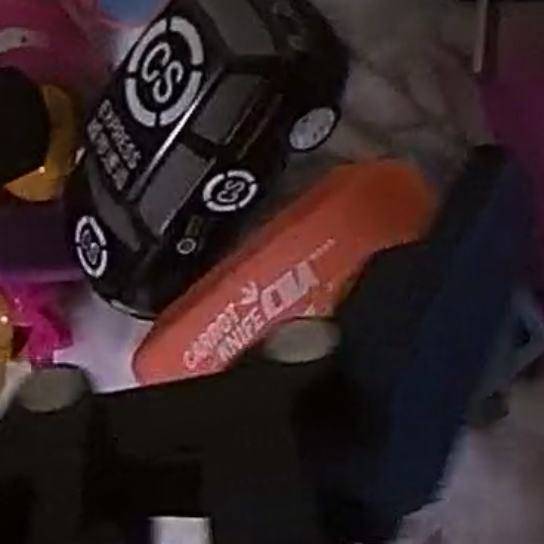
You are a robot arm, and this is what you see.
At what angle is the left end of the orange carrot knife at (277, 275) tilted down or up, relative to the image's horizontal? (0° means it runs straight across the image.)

down by 37 degrees

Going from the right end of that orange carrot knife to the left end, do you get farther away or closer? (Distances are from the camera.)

farther away

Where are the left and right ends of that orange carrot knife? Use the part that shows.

(135, 380) and (421, 168)

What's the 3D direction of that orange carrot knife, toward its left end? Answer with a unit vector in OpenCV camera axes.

(-0.70, 0.53, 0.48)

